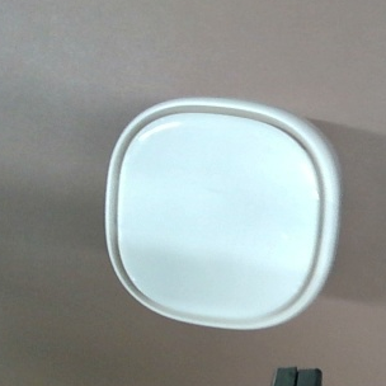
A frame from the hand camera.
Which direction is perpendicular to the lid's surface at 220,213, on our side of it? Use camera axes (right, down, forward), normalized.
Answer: (-0.35, 0.15, -0.92)
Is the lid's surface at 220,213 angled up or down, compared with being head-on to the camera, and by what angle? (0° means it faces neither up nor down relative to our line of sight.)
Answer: 12 degrees down
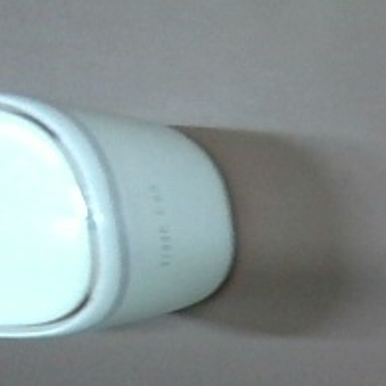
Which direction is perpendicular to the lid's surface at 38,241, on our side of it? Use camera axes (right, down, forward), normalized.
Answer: (-0.52, 0.07, -0.85)
